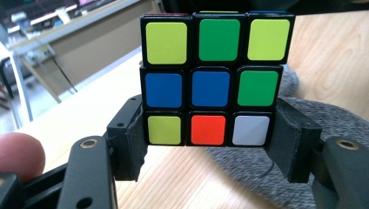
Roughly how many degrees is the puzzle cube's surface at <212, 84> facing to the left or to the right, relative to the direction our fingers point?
Left by 3 deg.
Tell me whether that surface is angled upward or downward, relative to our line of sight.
Down.
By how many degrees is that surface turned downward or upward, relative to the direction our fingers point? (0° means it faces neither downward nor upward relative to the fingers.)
Down by 3 deg.
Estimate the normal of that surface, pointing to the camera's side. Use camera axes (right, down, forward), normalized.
[-0.05, 0.35, -0.94]
